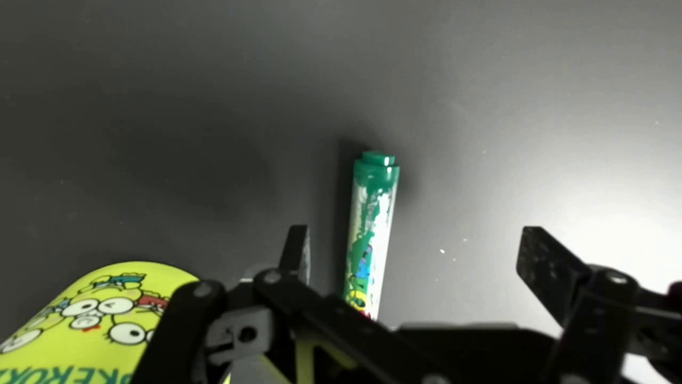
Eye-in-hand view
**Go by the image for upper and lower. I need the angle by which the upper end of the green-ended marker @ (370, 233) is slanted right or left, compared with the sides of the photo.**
7 degrees right

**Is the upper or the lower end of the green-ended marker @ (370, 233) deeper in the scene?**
Lower

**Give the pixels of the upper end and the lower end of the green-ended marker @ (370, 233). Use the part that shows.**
(380, 152) and (360, 317)

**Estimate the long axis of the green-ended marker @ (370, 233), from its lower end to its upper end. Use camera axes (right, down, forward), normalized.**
x=0.10, y=-0.96, z=-0.26

